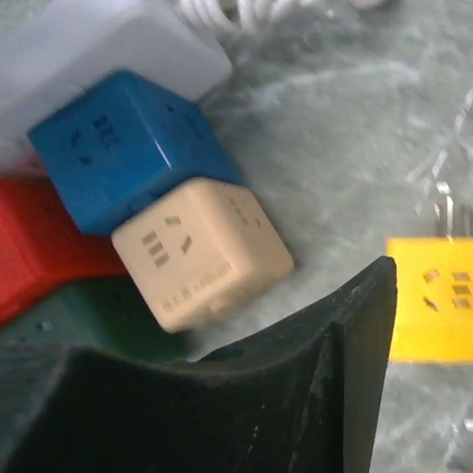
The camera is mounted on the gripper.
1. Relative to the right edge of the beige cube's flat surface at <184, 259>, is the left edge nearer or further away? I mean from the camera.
further away
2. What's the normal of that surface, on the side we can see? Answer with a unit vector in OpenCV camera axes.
x=-0.48, y=-0.03, z=-0.88
